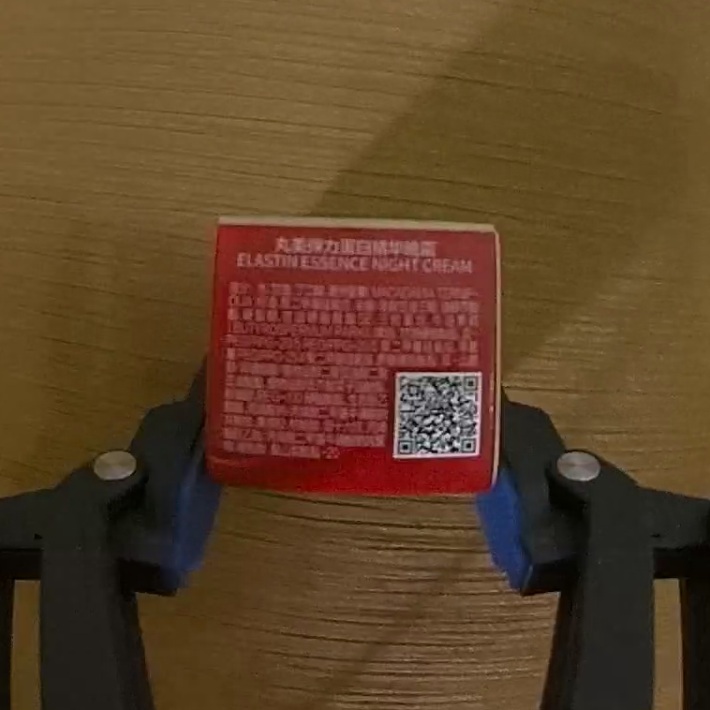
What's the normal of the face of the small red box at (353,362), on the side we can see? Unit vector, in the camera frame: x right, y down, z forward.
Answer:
(-0.02, 0.03, -1.00)
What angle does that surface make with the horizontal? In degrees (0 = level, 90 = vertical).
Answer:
5 degrees
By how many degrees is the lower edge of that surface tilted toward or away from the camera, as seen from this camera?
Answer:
2 degrees away from the camera
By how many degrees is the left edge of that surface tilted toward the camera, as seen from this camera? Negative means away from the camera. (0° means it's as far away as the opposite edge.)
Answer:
-1
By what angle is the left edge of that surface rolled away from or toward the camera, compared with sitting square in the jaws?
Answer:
2 degrees away from the camera
